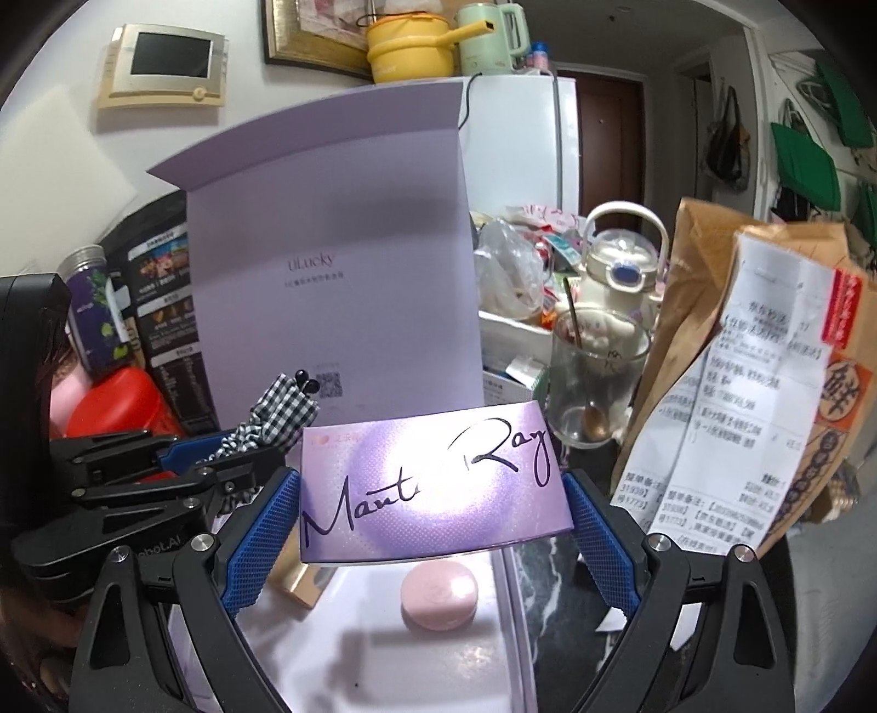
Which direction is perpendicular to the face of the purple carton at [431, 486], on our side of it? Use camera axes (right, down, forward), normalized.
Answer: [-0.03, -0.62, -0.78]
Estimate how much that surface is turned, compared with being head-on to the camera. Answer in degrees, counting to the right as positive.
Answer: -3
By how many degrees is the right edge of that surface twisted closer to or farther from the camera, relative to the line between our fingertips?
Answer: 3 deg closer to the camera
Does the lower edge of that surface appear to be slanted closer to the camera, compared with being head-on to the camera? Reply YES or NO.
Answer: YES
